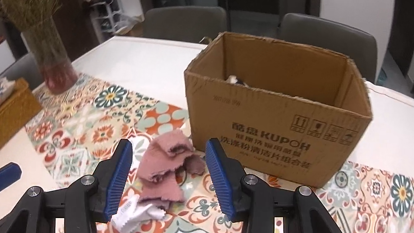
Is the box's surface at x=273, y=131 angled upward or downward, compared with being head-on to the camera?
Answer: down
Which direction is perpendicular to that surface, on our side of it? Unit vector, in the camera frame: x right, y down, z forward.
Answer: (-0.44, 0.65, -0.62)
